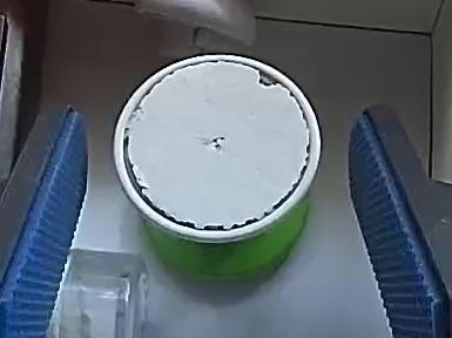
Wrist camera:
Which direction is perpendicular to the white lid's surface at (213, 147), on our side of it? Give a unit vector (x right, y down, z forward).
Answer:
[-0.06, -0.36, -0.93]
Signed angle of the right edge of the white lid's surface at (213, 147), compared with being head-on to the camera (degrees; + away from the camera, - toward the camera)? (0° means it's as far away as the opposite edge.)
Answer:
-5
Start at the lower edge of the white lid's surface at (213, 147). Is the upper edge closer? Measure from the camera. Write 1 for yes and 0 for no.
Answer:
0
